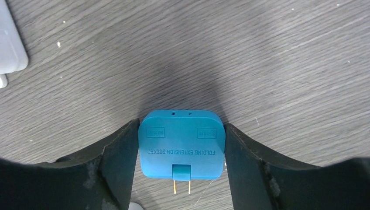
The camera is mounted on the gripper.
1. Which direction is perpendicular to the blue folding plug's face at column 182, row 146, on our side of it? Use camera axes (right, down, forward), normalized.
[-0.03, 0.18, -0.98]
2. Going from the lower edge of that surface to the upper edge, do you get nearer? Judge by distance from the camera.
yep
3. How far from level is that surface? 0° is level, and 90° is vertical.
7 degrees
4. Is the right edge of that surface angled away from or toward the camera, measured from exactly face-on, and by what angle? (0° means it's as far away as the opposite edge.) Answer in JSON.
{"direction": "toward", "degrees": 3}
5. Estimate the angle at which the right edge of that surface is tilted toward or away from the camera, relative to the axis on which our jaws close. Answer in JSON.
{"direction": "toward", "degrees": 1}
